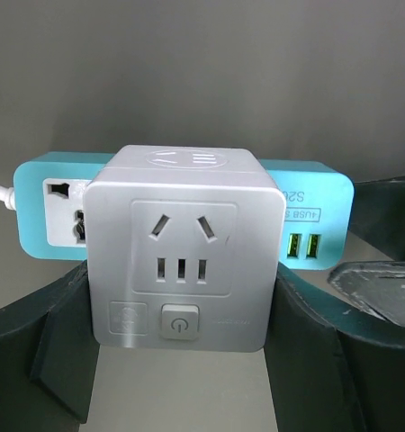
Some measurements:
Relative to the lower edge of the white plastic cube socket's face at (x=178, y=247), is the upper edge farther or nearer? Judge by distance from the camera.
Nearer
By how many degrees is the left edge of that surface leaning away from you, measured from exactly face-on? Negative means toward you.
0
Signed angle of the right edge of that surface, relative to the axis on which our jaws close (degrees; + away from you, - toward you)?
1
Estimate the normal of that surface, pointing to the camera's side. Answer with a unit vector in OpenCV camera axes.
[0.06, 0.29, -0.96]
